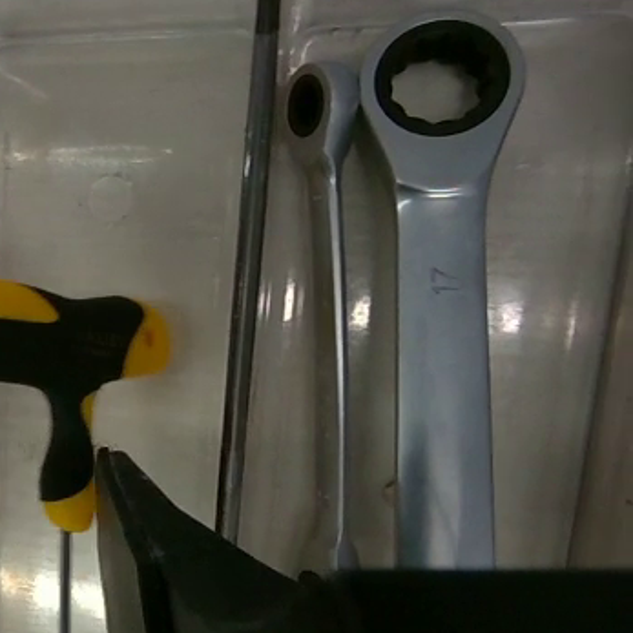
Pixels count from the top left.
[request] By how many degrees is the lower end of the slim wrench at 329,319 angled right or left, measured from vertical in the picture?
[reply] right by 2 degrees
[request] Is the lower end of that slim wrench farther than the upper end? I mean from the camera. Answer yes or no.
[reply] yes
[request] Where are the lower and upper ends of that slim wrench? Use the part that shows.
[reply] 335,567 and 321,63
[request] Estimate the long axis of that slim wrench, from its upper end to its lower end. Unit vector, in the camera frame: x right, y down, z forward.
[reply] (0.04, 0.99, 0.16)
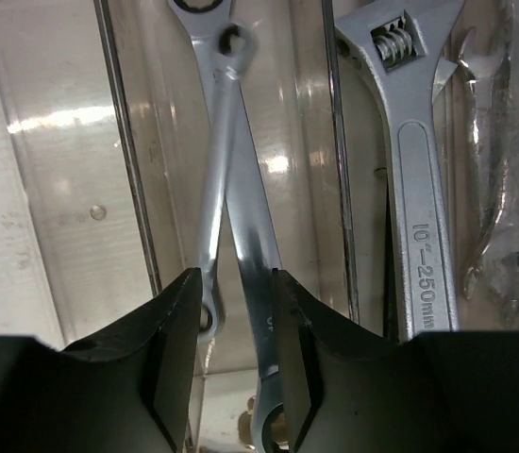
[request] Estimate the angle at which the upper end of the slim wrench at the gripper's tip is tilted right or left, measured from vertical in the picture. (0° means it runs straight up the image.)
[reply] right by 5 degrees
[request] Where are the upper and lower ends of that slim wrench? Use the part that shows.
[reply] 231,23 and 202,341
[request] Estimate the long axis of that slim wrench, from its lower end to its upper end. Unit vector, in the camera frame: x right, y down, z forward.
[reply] (0.09, -1.00, 0.00)
